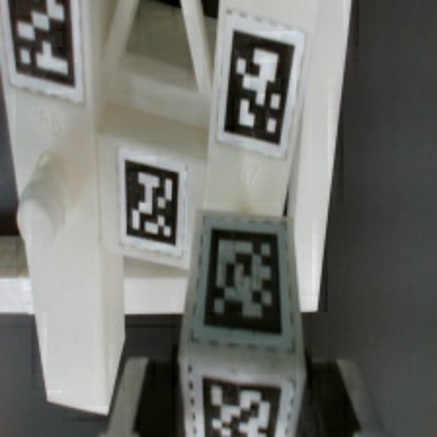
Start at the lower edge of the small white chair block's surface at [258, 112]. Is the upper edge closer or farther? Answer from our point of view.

closer

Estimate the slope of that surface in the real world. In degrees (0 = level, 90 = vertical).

1°

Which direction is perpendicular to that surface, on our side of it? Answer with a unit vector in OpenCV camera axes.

[-0.07, 0.58, -0.81]

